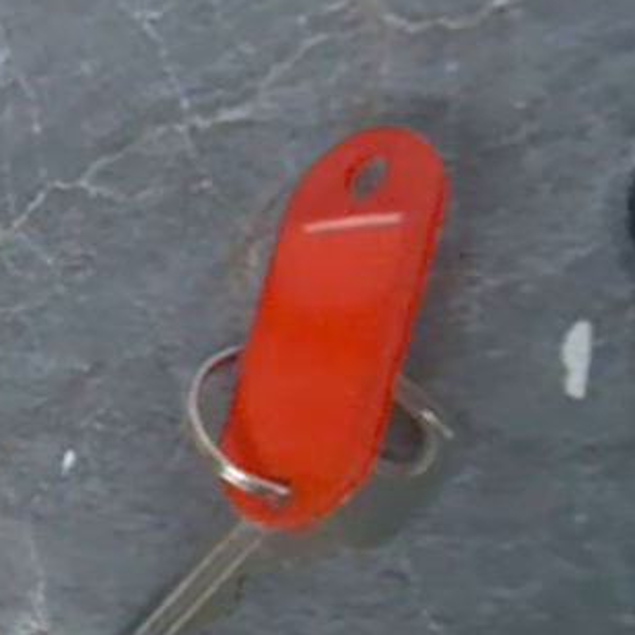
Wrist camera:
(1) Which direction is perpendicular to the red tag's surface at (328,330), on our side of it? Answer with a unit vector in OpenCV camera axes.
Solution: [-0.54, -0.43, -0.73]
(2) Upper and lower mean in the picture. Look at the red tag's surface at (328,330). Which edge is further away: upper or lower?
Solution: The upper edge
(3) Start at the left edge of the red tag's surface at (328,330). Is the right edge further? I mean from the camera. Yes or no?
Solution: No
